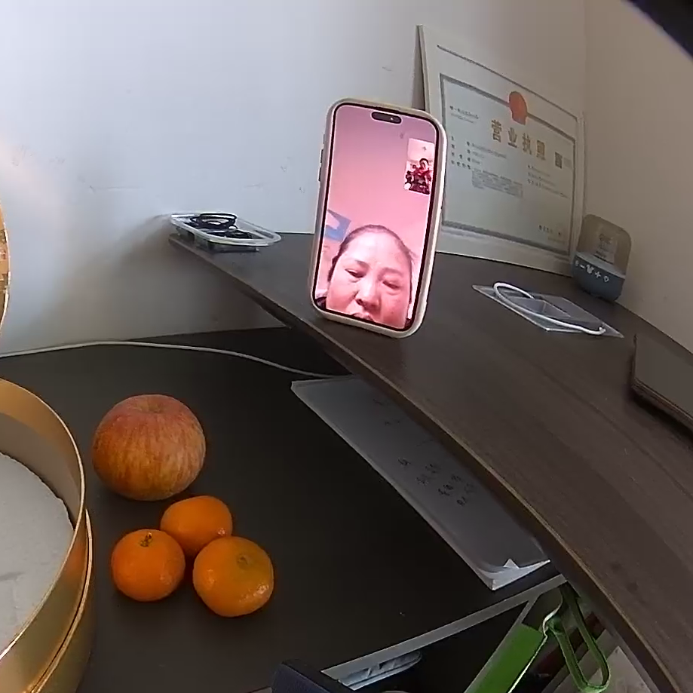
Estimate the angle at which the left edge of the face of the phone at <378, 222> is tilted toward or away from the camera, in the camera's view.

Away by 6°

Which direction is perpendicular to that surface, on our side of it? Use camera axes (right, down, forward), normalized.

[-0.16, 0.13, -0.98]

